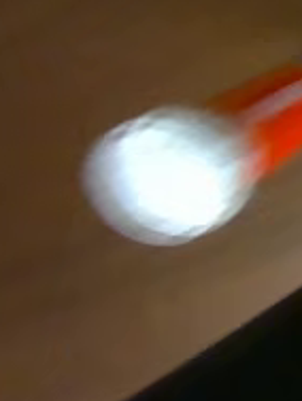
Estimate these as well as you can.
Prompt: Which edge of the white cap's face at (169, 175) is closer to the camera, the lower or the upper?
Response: Upper

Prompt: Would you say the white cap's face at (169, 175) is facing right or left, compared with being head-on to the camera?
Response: Left

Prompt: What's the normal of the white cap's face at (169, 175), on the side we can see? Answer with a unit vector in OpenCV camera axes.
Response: (-0.52, 0.50, -0.70)

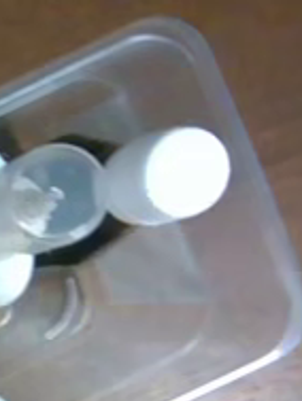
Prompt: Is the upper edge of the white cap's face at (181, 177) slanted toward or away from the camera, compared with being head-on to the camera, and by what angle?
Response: 8° away

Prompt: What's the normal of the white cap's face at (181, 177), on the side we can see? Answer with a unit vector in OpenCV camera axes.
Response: (0.58, -0.09, -0.81)

